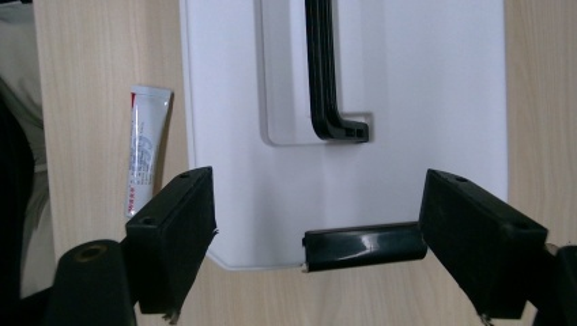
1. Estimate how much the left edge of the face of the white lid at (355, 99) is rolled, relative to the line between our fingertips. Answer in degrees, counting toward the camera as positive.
7
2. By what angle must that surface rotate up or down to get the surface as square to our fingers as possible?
Turn it 17° down
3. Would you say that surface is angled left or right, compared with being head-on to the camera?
Right
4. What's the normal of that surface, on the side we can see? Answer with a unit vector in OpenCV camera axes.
(0.13, 0.02, -0.99)
